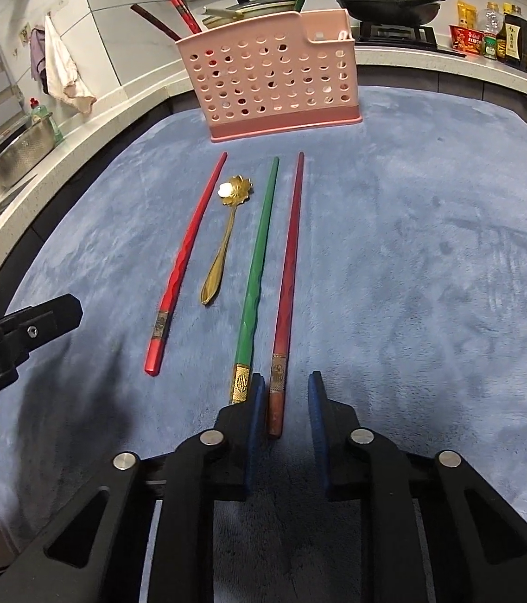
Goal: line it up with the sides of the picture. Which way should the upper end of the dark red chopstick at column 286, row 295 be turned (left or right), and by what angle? turn it 6 degrees left
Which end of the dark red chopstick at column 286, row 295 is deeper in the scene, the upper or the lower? the upper end
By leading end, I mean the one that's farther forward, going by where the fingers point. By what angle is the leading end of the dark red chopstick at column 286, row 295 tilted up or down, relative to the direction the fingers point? 43 degrees up
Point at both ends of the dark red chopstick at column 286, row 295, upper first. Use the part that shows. column 301, row 151 and column 271, row 438
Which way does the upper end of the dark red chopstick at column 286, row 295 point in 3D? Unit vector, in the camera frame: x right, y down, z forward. [0.13, -0.83, 0.54]
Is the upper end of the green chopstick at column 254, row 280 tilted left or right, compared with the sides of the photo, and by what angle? 9 degrees right
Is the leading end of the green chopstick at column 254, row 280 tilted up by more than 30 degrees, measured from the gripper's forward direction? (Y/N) Y
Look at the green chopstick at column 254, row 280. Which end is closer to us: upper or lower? the lower end
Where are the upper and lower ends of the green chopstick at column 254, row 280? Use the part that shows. column 276, row 157 and column 237, row 404
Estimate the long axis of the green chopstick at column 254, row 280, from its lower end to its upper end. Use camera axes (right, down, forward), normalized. [0.10, -0.83, 0.55]
